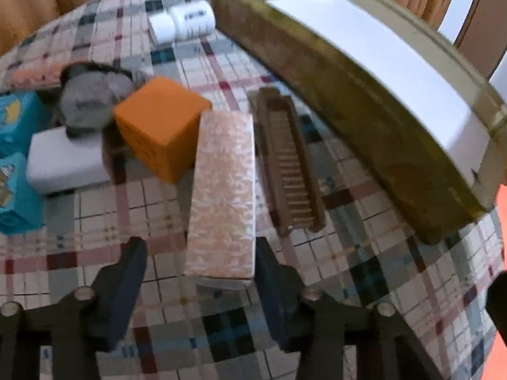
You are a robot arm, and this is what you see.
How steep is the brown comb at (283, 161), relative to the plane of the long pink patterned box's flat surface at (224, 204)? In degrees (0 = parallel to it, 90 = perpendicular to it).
0 degrees
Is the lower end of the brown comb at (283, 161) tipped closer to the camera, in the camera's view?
yes
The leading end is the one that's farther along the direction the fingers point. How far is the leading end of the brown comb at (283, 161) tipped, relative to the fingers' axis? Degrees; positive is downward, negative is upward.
-46
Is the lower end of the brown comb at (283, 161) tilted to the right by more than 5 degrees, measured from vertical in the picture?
yes
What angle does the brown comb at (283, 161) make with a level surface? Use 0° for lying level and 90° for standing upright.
1 degree
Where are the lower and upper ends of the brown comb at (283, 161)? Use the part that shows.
(298, 236) and (263, 86)
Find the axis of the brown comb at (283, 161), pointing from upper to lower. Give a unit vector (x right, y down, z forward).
[0.14, 0.90, -0.41]
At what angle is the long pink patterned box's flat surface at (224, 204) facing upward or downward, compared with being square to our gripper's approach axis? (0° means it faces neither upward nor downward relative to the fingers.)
up by 43 degrees
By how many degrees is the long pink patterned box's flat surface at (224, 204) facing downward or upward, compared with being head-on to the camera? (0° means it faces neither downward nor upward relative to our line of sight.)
up by 22 degrees
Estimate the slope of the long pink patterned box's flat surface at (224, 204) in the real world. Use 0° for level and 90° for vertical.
2 degrees
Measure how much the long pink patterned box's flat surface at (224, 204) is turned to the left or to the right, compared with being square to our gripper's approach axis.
left by 7 degrees
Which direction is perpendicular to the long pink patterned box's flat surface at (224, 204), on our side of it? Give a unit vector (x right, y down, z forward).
[0.12, -0.42, -0.90]
